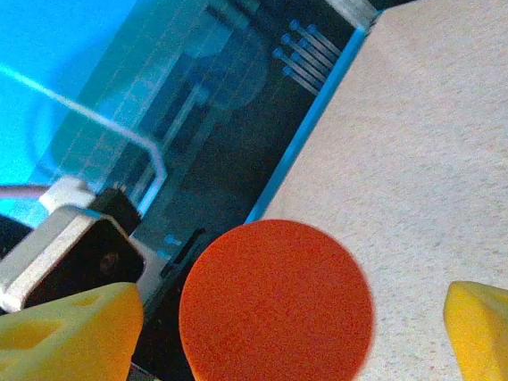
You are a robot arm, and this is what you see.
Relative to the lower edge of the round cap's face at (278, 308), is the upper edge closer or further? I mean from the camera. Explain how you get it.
Normal (right, down, forward): (-0.03, -0.52, -0.85)
Result: further
